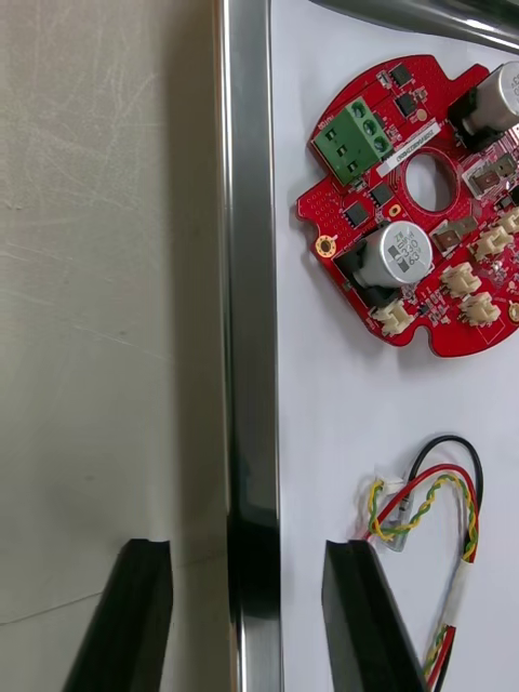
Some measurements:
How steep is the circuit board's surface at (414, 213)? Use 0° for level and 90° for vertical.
5 deg

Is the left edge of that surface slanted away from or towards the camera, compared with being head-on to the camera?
towards the camera

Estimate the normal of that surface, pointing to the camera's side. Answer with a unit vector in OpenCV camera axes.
[0.35, 0.03, -0.94]

